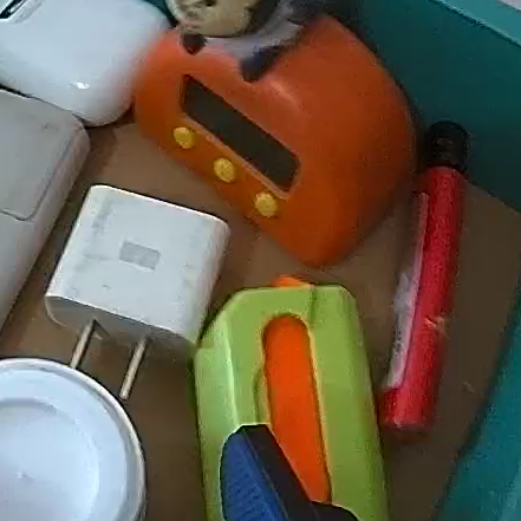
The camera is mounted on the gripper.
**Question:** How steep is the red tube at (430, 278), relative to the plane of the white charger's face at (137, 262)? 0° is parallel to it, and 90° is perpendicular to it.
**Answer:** 2°.

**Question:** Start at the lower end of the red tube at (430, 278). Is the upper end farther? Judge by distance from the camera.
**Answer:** Yes.

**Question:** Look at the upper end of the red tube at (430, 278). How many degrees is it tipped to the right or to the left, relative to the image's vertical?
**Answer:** To the right by 10°.

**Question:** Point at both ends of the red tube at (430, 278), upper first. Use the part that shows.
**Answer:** (451, 122) and (398, 433)

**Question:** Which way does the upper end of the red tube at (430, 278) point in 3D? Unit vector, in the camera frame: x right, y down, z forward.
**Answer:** (0.26, -0.87, 0.42)

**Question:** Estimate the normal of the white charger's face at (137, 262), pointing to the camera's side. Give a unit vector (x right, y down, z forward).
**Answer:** (0.14, -0.43, -0.89)

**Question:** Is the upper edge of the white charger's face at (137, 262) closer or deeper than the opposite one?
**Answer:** Deeper.

